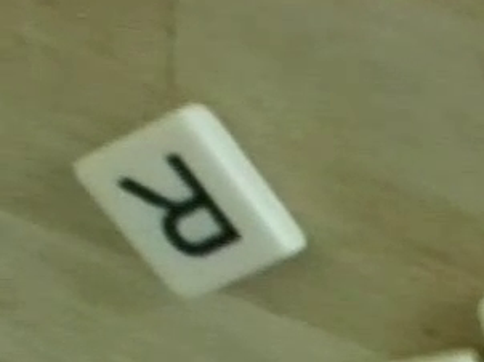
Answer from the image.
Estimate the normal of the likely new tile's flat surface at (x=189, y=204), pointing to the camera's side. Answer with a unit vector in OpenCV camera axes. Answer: [-0.52, 0.29, -0.80]
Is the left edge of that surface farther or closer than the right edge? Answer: farther
